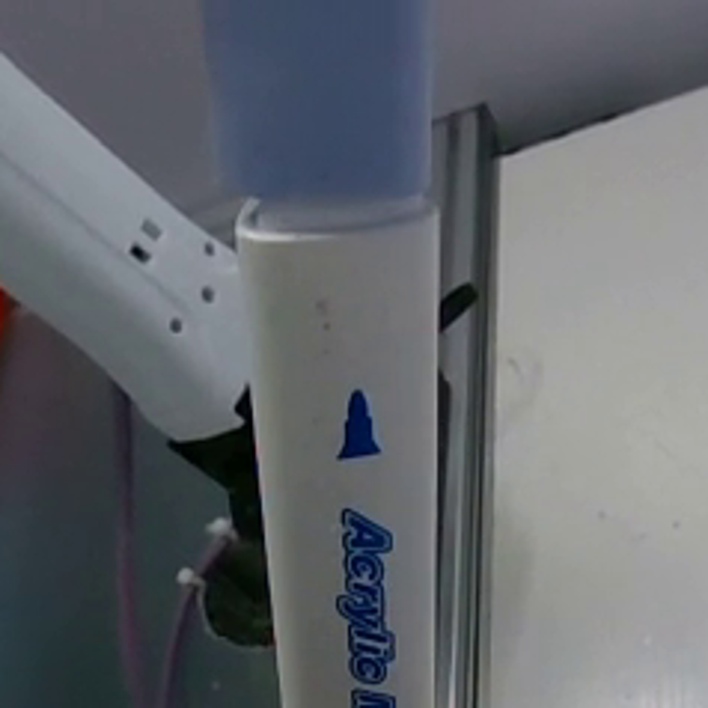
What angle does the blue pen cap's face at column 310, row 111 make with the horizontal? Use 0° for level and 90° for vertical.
71°
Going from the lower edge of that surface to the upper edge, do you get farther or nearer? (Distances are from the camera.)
nearer
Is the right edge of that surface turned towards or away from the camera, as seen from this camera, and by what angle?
away by 3°
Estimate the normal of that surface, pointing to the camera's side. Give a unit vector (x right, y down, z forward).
(0.08, 0.38, -0.92)
